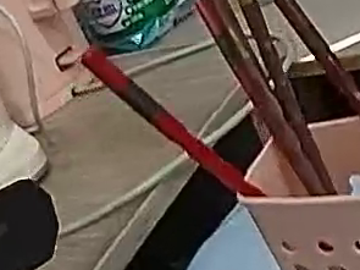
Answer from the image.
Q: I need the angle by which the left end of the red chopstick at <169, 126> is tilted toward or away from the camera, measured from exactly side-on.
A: 22 degrees toward
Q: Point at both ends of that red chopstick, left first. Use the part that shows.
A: <84, 50> and <258, 200>
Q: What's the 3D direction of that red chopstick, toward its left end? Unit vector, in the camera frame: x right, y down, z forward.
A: (-0.72, -0.58, -0.38)
